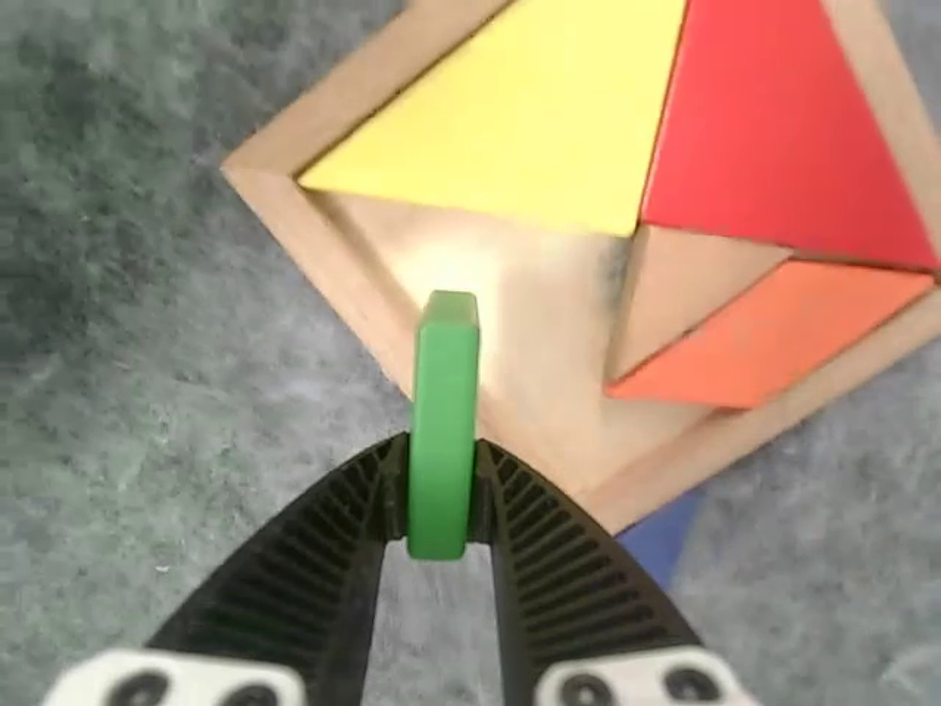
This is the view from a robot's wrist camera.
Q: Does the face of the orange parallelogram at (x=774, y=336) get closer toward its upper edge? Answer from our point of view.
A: yes
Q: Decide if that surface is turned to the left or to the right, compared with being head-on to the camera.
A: to the right
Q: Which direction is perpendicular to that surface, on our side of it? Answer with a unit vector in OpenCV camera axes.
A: [0.07, 0.34, -0.94]
